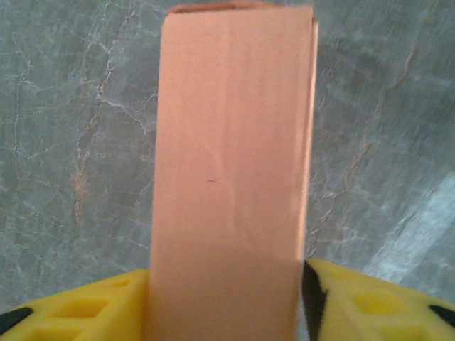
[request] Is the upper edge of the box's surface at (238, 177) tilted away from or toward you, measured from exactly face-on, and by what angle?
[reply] toward by 3°
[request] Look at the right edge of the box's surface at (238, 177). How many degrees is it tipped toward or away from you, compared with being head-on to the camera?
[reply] toward by 7°
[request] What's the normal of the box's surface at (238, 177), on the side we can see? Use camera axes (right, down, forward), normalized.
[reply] [-0.16, 0.03, -0.99]
